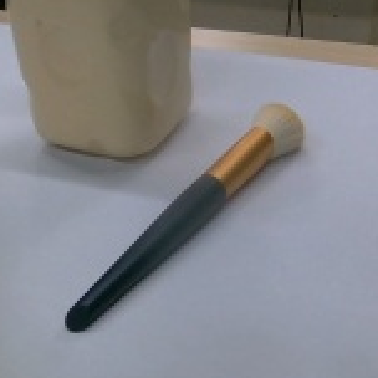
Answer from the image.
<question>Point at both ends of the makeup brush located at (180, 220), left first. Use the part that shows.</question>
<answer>(66, 327) and (294, 112)</answer>
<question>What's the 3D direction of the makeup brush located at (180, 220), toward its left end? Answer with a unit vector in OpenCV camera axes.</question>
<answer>(-0.60, 0.55, -0.58)</answer>
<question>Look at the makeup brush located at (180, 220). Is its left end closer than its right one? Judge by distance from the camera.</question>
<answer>yes</answer>
